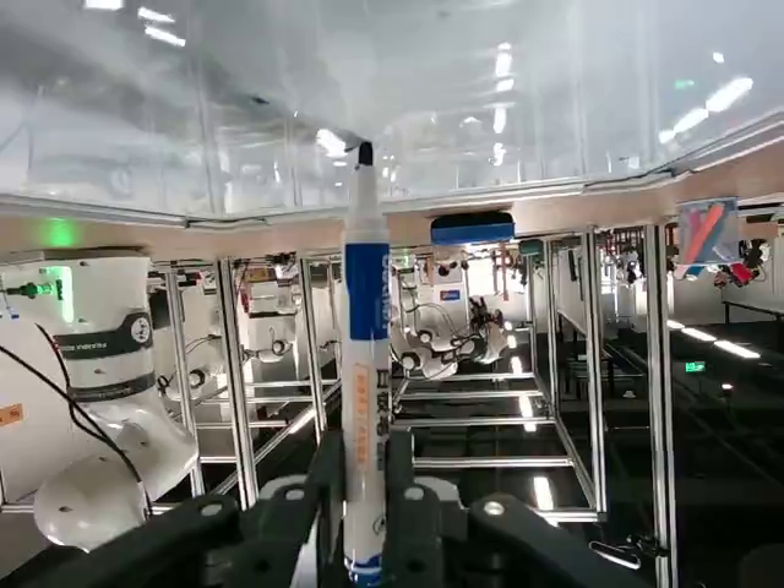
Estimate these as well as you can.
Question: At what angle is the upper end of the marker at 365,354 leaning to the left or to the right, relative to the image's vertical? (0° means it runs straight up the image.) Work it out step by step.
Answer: Ends: upper 367,143; lower 363,586
Result: Right by 1 degree.

